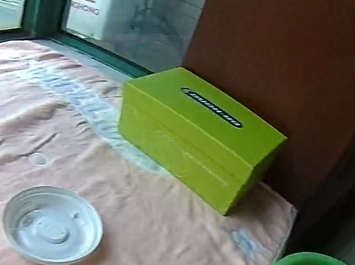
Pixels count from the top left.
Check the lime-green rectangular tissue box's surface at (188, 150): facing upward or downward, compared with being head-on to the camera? Down
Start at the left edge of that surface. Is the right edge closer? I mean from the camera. Yes
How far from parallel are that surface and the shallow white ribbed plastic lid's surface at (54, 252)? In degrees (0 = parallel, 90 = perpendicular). 85°
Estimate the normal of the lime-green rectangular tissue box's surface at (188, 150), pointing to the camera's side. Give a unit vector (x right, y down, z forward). [-0.57, 0.28, -0.77]
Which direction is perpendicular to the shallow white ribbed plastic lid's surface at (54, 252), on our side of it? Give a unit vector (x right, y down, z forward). [0.37, -0.81, -0.45]
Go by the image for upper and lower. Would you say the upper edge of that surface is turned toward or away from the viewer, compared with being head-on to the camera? Away
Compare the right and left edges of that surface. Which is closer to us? Left
